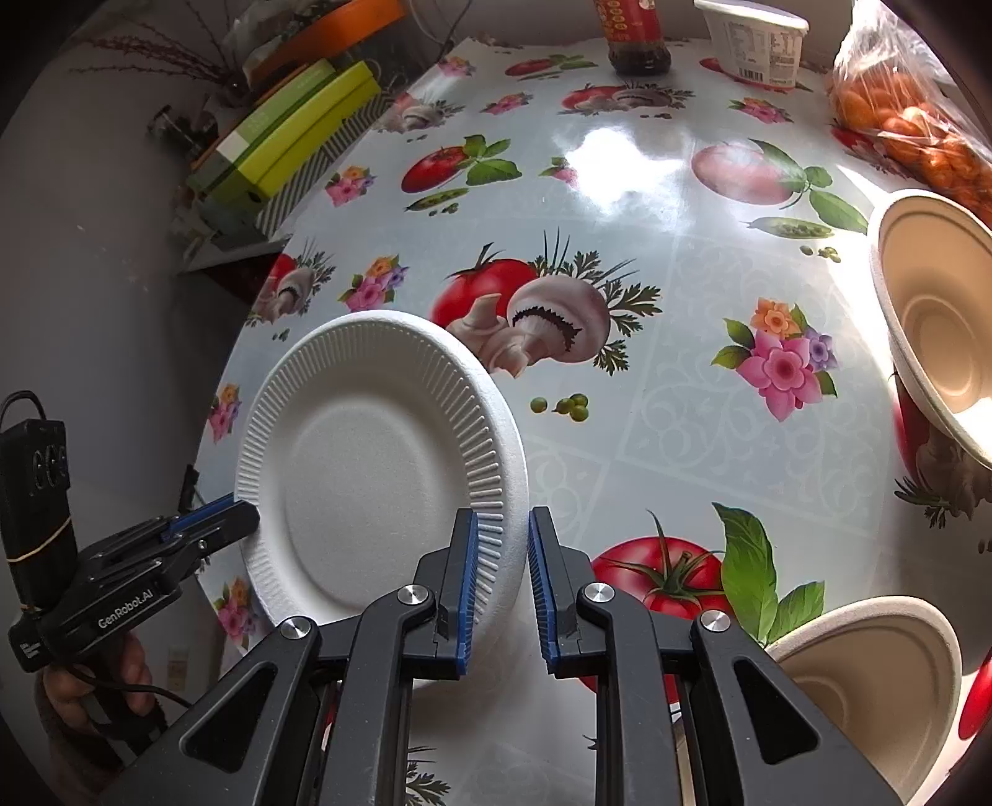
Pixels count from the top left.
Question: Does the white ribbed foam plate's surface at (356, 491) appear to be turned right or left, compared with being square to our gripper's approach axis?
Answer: Left.

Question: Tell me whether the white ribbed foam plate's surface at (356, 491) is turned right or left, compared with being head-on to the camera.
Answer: Left.

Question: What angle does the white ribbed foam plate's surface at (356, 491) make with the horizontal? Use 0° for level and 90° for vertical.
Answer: 9 degrees.

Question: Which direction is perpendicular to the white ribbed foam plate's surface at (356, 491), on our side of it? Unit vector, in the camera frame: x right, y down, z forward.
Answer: (-0.40, -0.22, -0.89)

